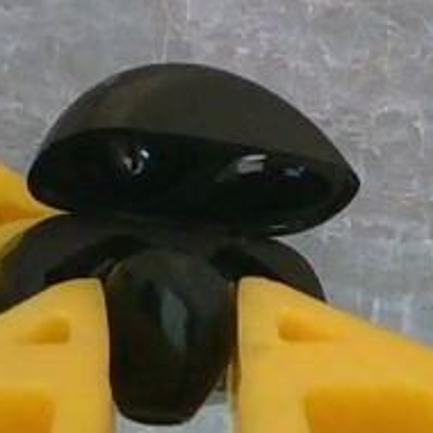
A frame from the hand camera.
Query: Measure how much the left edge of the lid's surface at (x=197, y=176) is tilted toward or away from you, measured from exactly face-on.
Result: 13° toward
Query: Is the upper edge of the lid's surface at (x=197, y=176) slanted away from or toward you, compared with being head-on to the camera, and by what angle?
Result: 45° toward
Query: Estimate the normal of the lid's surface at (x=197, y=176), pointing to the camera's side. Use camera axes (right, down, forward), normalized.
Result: (0.17, 0.73, -0.66)
